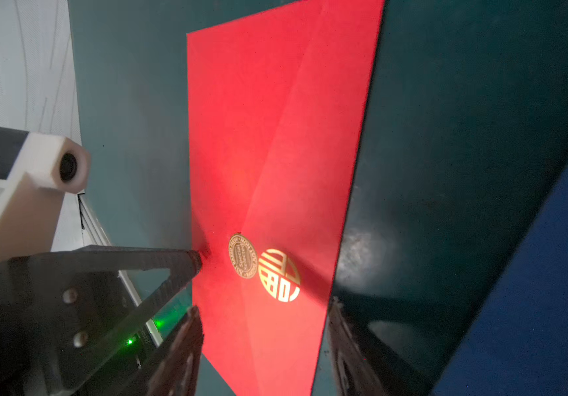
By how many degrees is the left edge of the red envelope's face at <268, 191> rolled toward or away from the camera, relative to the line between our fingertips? 41 deg away
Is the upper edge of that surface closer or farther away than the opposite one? Closer
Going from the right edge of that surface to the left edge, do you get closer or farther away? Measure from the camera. Farther away
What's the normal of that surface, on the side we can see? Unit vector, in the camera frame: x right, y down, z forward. x=-0.57, y=0.19, z=-0.80
